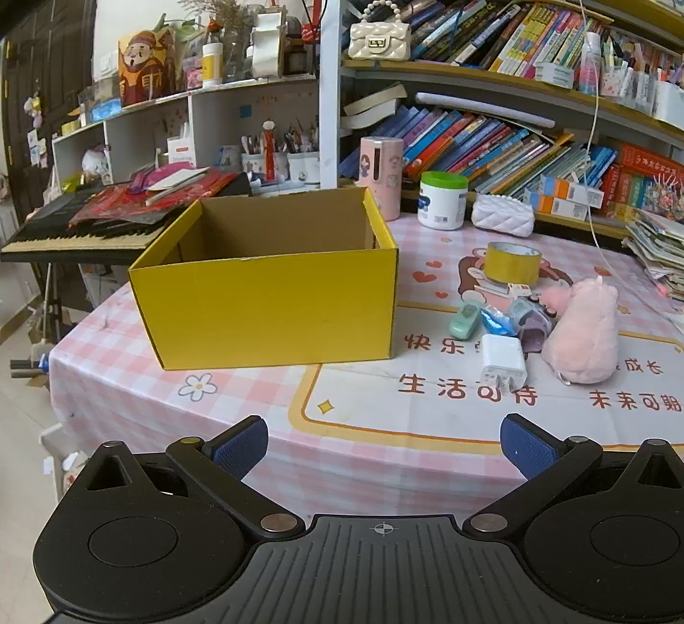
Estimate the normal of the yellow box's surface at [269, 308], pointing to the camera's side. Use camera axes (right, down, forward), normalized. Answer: (0.05, 0.55, -0.83)
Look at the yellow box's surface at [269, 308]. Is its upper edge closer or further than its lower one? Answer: closer
